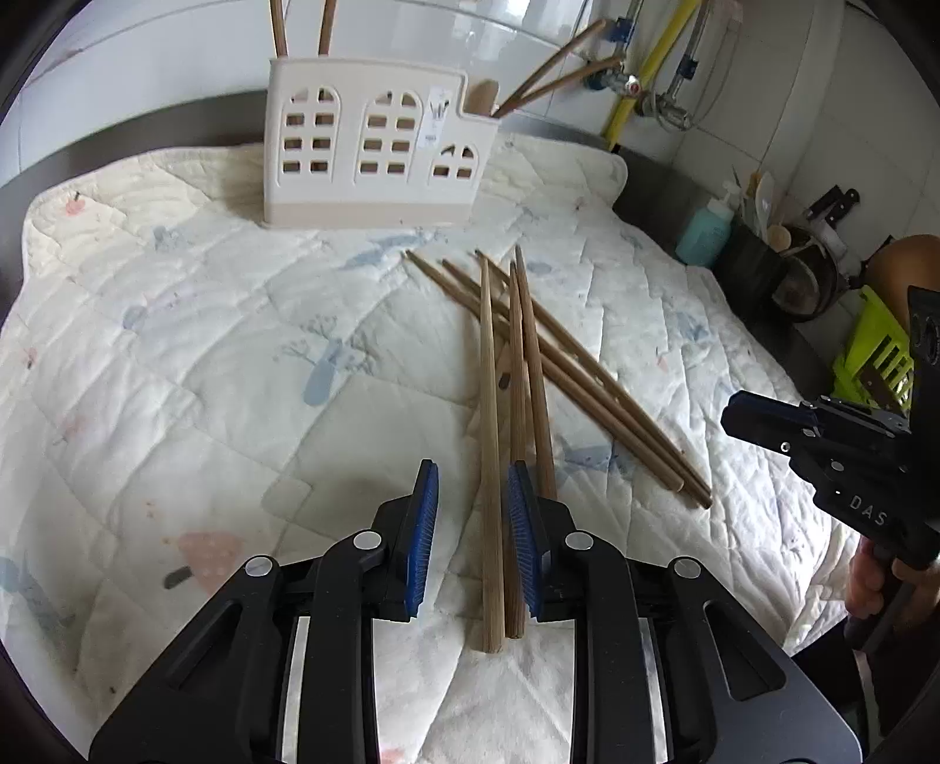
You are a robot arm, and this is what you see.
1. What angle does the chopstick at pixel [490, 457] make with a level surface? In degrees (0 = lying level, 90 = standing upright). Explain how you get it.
Ends: upper [483, 258]; lower [493, 653]
Axis, lower to upper (right, down, forward): (0.01, -0.76, 0.65)
Up: (0.24, -0.65, -0.72)
Result: 1°
